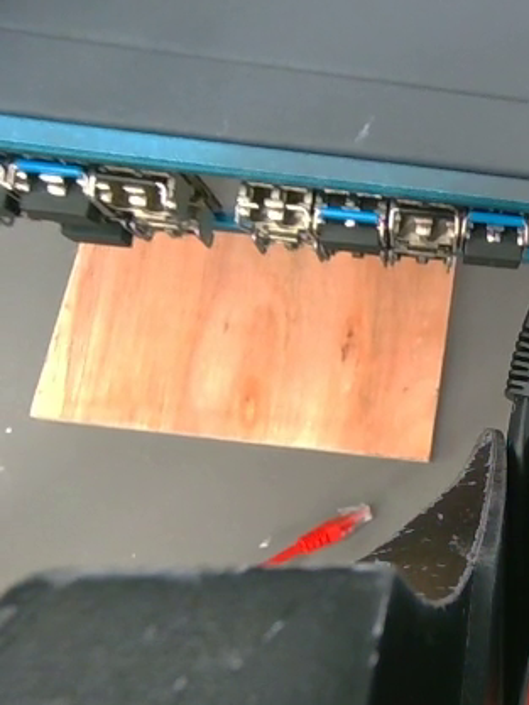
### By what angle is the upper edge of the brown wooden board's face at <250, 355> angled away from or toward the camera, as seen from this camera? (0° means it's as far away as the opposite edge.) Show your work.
Normal (right, down, forward): [-0.20, -0.22, -0.96]
Result: 13 degrees away from the camera.

